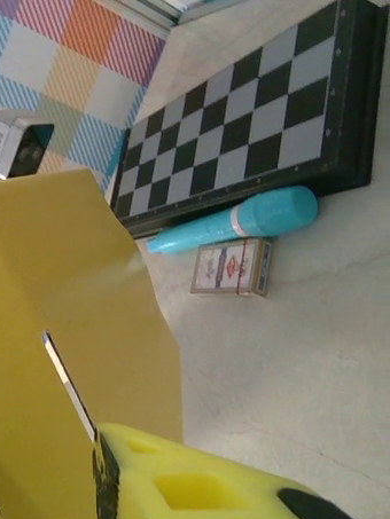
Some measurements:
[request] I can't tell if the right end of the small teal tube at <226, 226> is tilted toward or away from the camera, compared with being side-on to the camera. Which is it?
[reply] toward
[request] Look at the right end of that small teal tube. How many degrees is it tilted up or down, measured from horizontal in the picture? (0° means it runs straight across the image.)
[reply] 15° up
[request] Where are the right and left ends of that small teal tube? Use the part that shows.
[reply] <316, 201> and <147, 247>
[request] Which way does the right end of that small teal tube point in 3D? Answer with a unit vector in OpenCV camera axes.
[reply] [0.64, -0.14, -0.75]
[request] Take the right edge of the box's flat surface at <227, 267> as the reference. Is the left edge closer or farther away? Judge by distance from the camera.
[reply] farther away
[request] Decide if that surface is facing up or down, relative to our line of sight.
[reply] up
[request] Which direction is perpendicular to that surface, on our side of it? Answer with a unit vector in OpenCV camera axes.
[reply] [-0.72, -0.29, -0.63]
